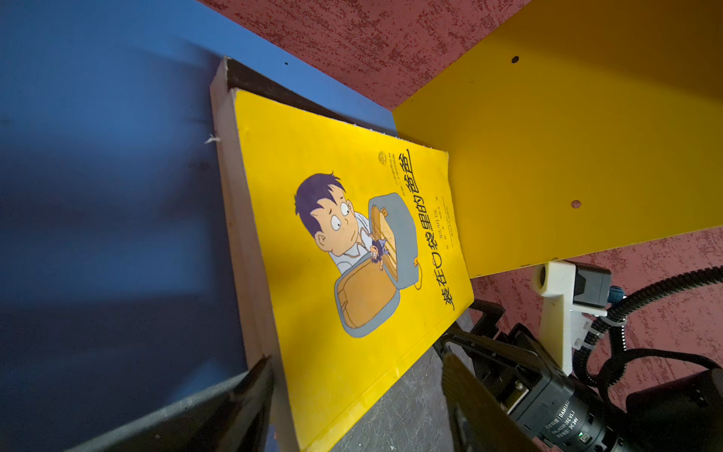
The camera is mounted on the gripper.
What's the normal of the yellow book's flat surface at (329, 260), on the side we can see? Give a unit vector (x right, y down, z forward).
[0.73, -0.27, -0.63]
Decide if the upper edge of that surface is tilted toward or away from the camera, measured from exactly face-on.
Away.
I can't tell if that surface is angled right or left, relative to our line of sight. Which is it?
Right.
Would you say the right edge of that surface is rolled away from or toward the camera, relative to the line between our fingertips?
Away.
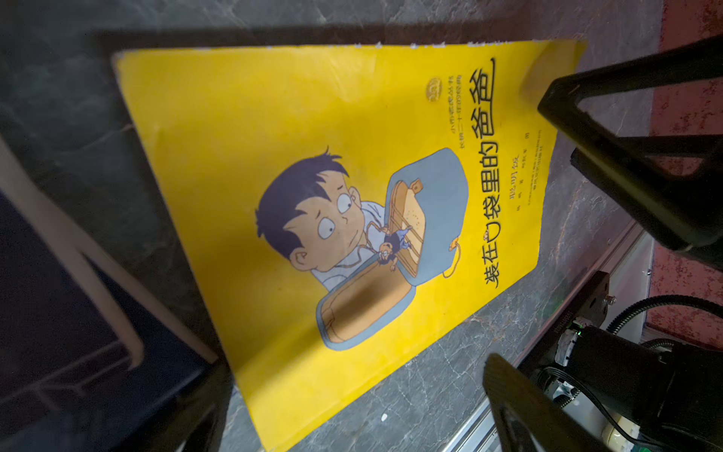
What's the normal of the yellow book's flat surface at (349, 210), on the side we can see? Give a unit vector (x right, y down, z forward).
[0.49, 0.27, -0.83]
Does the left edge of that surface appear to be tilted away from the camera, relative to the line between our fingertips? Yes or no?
No.
